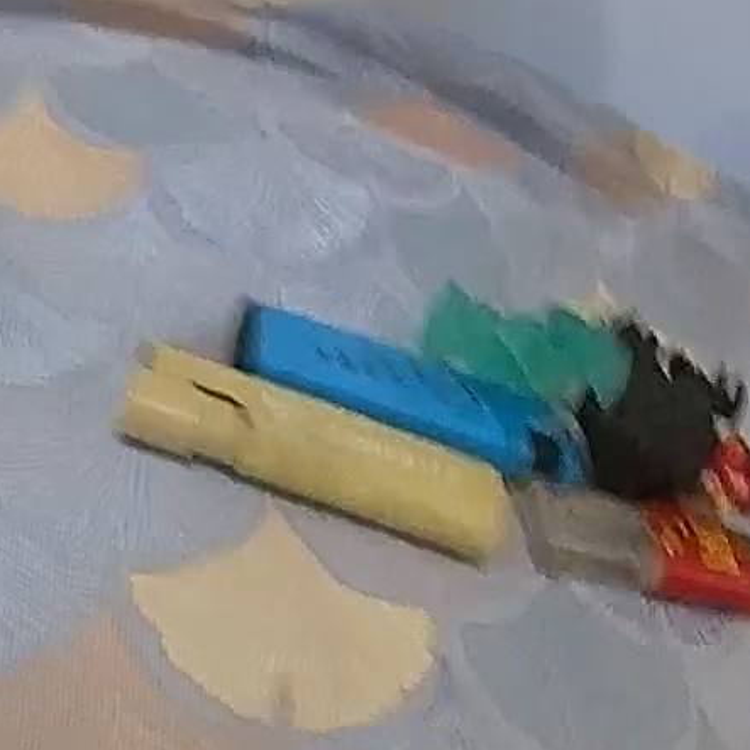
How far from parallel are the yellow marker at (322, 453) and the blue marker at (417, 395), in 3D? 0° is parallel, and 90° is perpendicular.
2°.
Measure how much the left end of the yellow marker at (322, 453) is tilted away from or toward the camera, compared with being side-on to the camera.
Toward by 11°.
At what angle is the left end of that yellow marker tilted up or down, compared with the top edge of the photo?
Up by 21°.
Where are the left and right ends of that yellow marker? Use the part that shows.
(129, 383) and (511, 529)
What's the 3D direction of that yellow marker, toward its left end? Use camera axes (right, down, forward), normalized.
x=-0.92, y=-0.34, z=-0.20
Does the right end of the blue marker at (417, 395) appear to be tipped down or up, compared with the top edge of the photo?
Down.
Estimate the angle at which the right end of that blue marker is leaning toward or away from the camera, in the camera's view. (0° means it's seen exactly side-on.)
Away by 17°.
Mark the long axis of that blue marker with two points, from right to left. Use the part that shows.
(592, 467) and (239, 330)
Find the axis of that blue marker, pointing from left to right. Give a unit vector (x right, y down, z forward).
x=0.92, y=0.33, z=0.23
